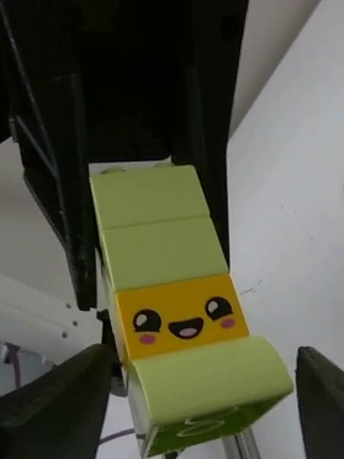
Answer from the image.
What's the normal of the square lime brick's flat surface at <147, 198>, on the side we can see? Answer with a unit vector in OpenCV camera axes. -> x=0.09, y=-0.60, z=-0.79
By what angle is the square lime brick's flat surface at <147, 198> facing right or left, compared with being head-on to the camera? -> 4° right
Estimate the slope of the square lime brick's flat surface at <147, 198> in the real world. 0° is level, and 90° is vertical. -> 64°
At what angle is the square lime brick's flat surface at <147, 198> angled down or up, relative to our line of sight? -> 41° up
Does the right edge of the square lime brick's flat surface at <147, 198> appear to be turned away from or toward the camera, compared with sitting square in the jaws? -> away
